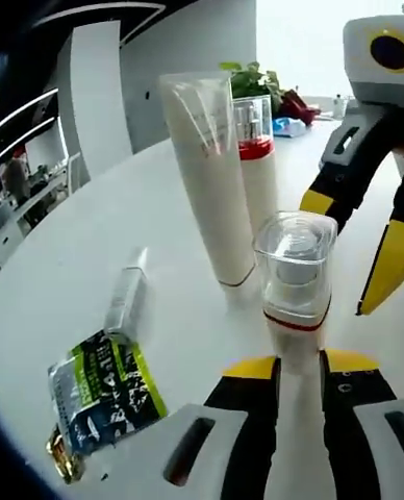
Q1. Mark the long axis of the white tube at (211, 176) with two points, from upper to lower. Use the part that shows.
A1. (196, 67) and (240, 284)

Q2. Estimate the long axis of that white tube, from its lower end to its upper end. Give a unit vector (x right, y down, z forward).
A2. [-0.30, -0.79, -0.54]

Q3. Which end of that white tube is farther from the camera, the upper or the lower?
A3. The lower end.

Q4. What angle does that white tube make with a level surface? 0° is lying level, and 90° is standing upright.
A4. 86 degrees.

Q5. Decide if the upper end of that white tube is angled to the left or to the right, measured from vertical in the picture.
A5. To the left.

